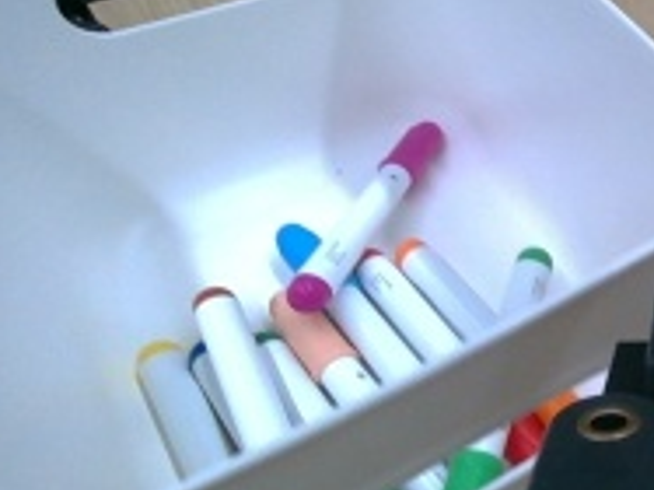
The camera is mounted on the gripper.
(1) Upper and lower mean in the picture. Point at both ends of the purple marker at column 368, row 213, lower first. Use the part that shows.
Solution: column 297, row 308 and column 434, row 123
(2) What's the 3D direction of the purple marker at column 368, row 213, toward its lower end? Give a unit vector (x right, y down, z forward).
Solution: x=-0.42, y=0.60, z=-0.68
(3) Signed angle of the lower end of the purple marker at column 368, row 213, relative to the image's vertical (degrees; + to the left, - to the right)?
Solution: 37
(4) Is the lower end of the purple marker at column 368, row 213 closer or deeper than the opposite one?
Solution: Closer
